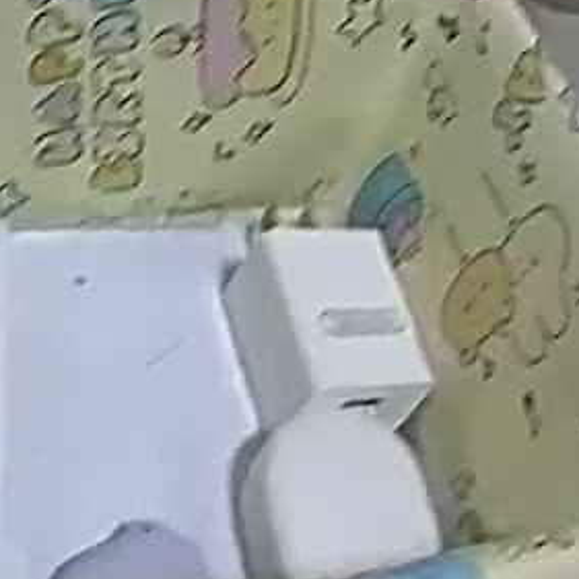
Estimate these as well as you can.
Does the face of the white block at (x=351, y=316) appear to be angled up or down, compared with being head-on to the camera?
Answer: up
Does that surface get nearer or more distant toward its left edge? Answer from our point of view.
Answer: nearer
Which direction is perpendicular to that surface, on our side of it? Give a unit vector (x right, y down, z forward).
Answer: (0.46, -0.54, -0.71)
